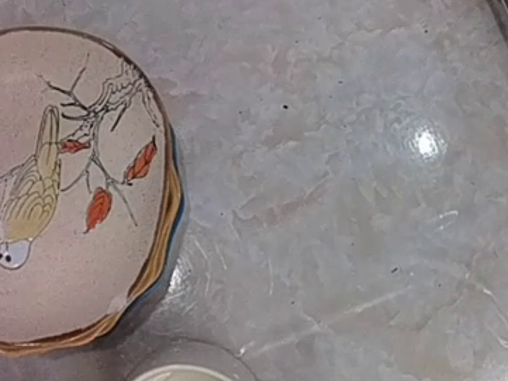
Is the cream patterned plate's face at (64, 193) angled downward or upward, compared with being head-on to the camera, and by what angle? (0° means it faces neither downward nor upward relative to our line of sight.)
Upward by 18°.

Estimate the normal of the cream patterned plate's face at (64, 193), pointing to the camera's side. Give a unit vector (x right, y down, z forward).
(0.20, -0.31, -0.93)

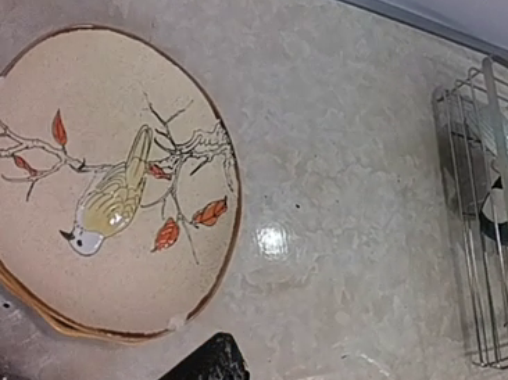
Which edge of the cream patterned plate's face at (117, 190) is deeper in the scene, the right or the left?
The right edge.

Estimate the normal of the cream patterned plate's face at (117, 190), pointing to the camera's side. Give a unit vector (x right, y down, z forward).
(0.63, -0.22, -0.74)

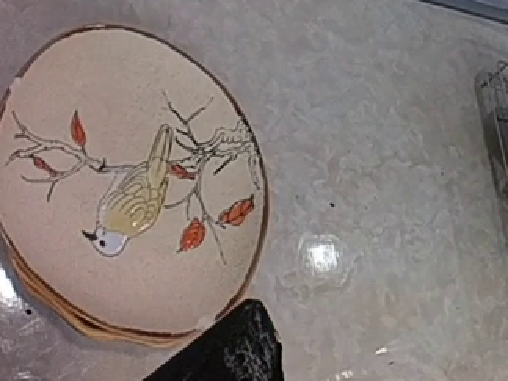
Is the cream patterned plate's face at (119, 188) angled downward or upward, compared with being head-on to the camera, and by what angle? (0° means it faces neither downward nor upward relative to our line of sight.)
Upward by 16°.

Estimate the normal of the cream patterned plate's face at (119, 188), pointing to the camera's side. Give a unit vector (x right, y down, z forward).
(0.56, -0.27, -0.78)

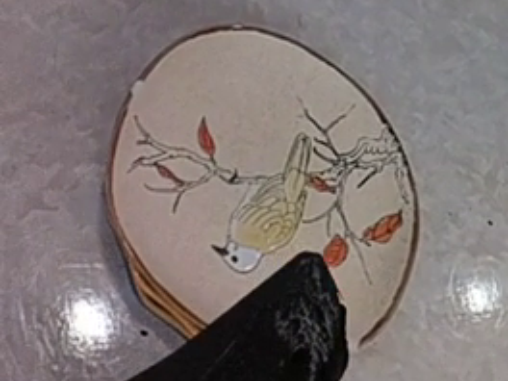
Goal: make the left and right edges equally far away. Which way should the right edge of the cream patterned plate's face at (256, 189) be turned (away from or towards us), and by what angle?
Turn it towards us by 26°.

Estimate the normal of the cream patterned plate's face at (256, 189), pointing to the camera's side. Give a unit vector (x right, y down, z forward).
(0.42, -0.29, -0.86)

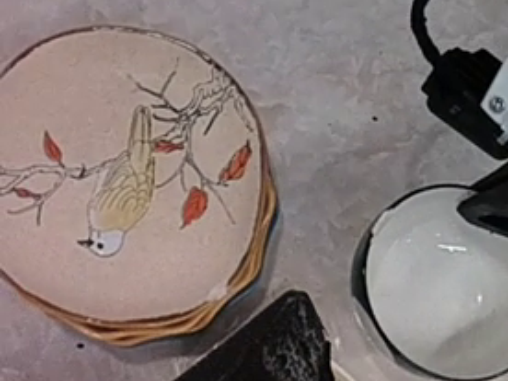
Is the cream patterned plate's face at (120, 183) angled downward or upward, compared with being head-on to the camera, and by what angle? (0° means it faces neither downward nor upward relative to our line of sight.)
Upward by 24°.

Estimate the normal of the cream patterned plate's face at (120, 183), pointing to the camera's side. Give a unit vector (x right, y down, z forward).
(0.09, -0.40, -0.91)

